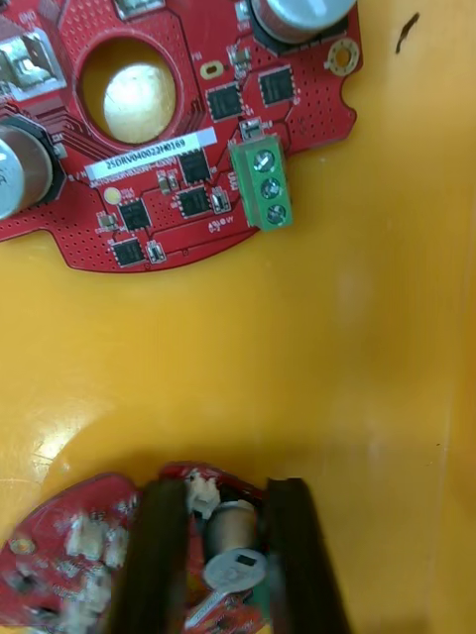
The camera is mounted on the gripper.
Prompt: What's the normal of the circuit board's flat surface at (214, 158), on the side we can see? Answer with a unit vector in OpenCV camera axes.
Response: x=0.08, y=0.48, z=-0.87

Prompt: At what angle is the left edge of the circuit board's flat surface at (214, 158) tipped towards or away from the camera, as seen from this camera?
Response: towards by 1 degree

